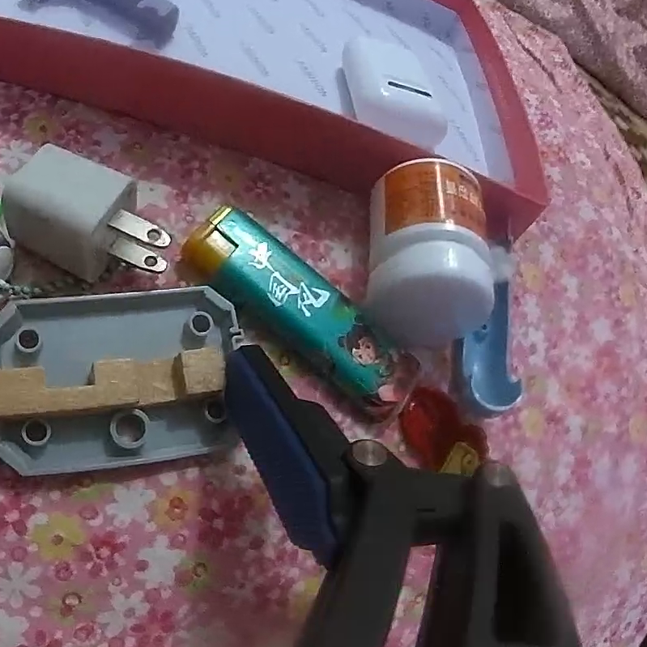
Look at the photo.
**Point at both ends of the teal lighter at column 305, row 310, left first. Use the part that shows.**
column 199, row 223 and column 406, row 400

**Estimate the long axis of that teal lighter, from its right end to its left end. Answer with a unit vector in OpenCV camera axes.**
x=-0.77, y=-0.63, z=-0.11

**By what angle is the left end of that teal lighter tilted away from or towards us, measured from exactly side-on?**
4° towards

